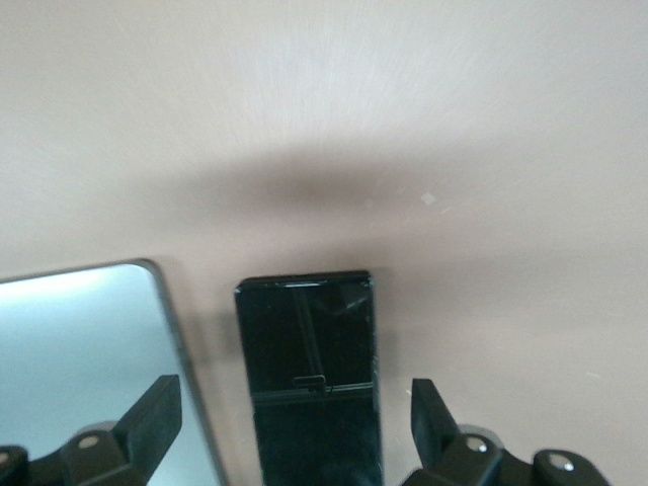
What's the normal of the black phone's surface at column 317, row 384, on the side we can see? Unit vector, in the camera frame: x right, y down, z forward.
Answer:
x=-0.04, y=0.28, z=-0.96
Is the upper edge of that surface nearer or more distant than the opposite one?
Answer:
nearer
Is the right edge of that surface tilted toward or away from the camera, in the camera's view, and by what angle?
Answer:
toward by 4°
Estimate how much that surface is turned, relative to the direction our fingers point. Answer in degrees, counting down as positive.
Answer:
10
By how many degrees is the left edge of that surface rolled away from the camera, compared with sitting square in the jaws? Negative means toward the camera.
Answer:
3
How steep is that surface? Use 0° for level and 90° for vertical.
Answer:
1°
